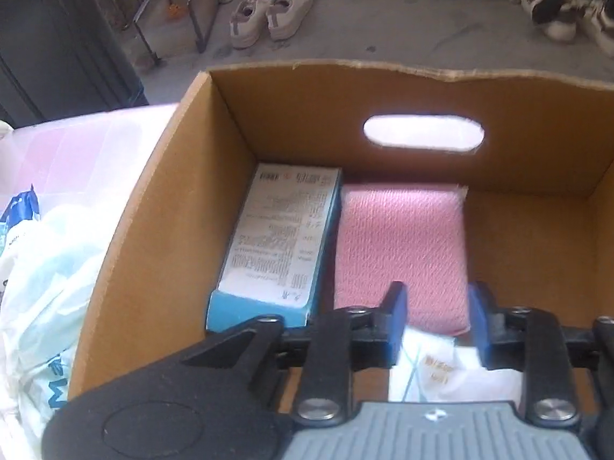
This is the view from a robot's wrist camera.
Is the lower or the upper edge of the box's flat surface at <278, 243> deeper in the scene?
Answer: upper
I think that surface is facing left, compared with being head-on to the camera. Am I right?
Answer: yes
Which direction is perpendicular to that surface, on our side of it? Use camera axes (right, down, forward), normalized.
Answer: (-0.23, -0.45, -0.86)
